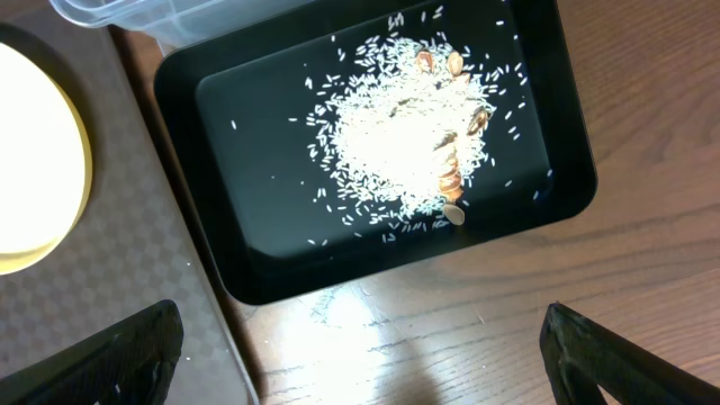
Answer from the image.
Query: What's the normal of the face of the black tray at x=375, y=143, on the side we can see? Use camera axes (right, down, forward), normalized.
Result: x=-0.03, y=0.14, z=-0.99
